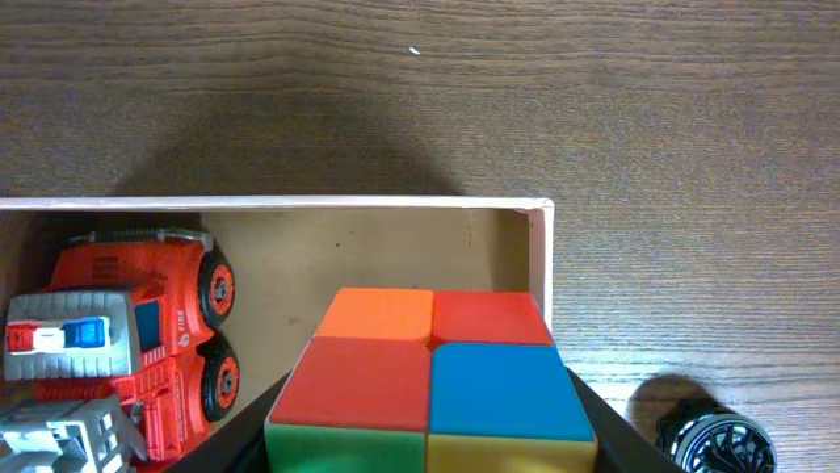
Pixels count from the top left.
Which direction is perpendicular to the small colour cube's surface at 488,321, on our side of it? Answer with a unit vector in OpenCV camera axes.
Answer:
x=0.05, y=-0.93, z=-0.37
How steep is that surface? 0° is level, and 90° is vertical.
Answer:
72°.
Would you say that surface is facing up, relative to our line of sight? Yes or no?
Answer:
Yes.
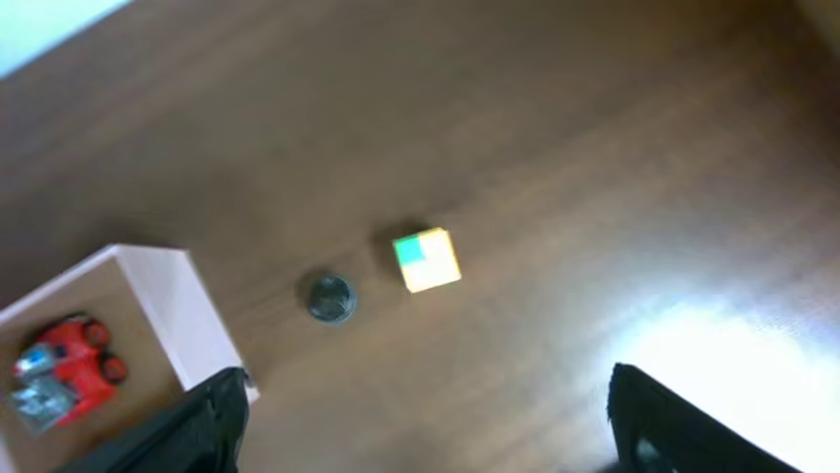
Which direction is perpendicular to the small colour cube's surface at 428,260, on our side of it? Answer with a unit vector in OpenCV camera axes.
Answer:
x=-0.05, y=-0.05, z=-1.00
